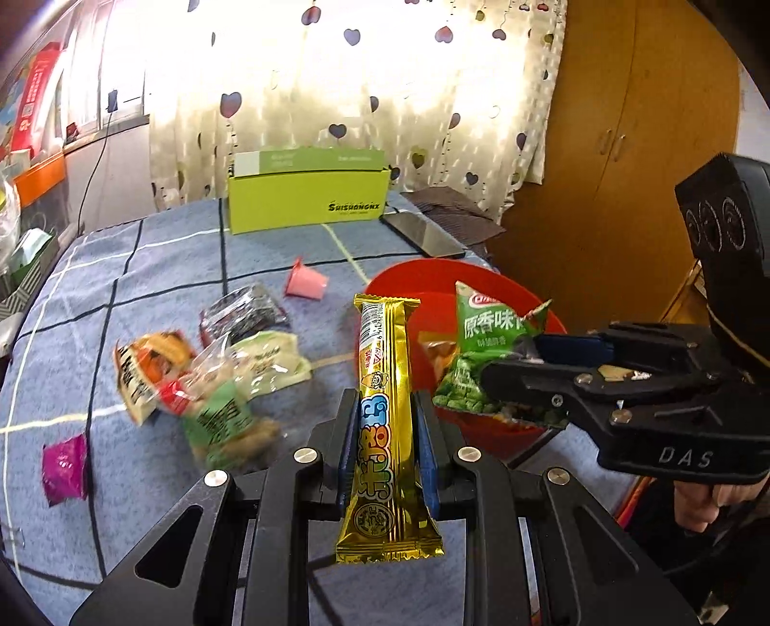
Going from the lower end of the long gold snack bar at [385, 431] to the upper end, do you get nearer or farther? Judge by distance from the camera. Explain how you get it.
Ends: upper [380, 294]; lower [391, 565]
Axis, lower to upper (right, down, forward): (-0.04, -0.75, 0.66)
Result: Farther
